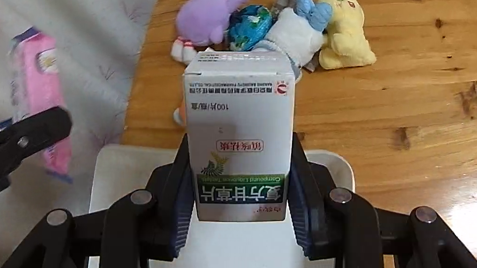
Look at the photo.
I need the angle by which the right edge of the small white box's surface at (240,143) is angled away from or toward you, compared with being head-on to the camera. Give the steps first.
Normal (right, down, forward): (-0.05, 0.43, -0.90)
Result: toward me by 2°
